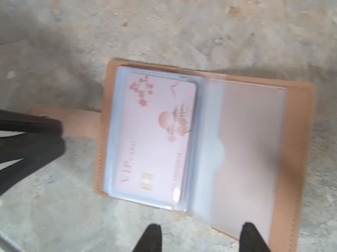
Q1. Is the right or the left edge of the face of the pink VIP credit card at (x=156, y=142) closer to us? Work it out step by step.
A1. Normal (right, down, forward): x=-0.30, y=0.14, z=-0.94
Result: right

